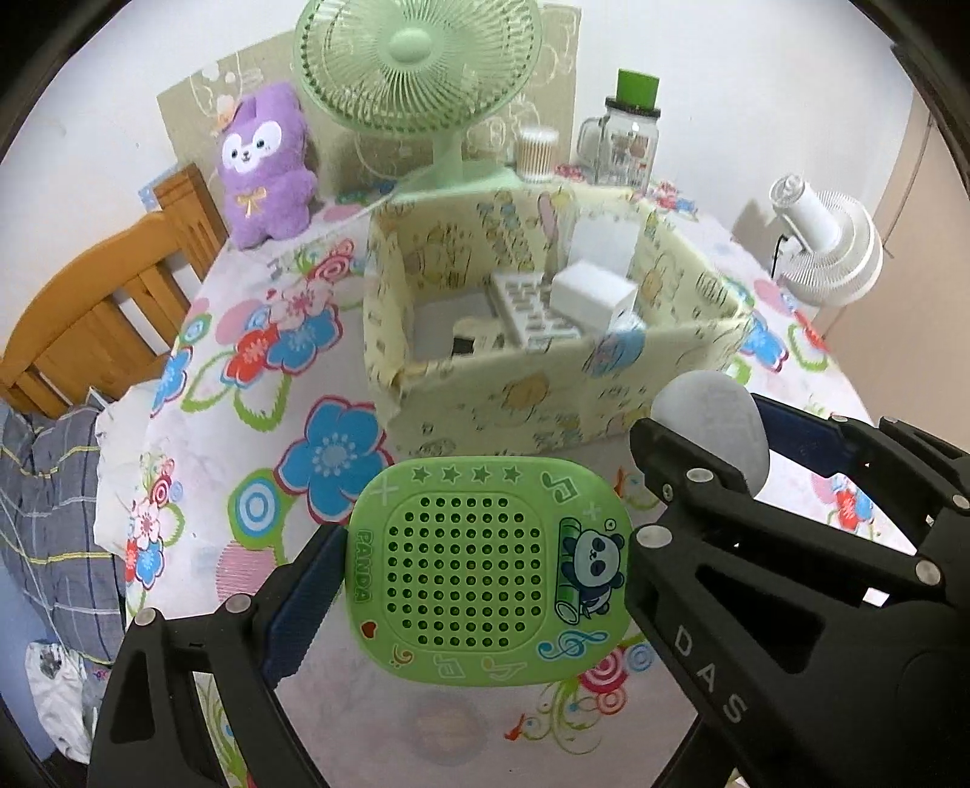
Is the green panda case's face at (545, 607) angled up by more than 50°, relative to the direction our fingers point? No.
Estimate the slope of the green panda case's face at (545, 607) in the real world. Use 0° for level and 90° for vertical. 7°.
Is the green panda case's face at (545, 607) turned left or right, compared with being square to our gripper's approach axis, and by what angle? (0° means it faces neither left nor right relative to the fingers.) Left by 3°.
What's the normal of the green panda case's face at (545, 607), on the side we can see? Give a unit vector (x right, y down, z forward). x=-0.03, y=-0.46, z=-0.89
